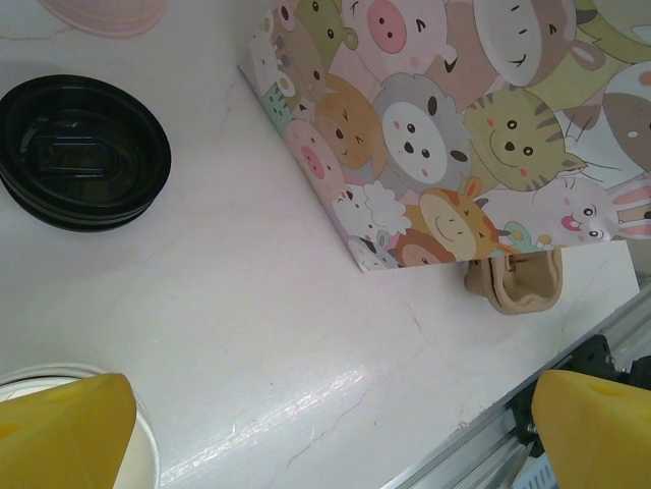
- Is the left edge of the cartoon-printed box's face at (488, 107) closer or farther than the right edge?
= Farther
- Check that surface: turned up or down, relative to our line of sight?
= Down
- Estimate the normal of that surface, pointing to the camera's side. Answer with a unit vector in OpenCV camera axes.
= (-0.72, 0.51, -0.48)
